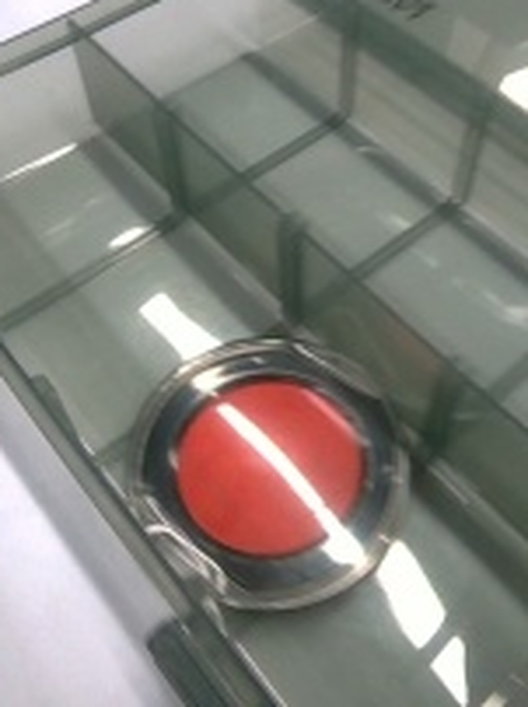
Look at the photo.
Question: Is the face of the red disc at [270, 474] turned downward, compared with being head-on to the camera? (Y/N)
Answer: N

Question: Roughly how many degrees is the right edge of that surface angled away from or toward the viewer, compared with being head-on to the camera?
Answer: 0 degrees

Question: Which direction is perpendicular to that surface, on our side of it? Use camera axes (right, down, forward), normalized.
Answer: [-0.01, -0.52, -0.85]

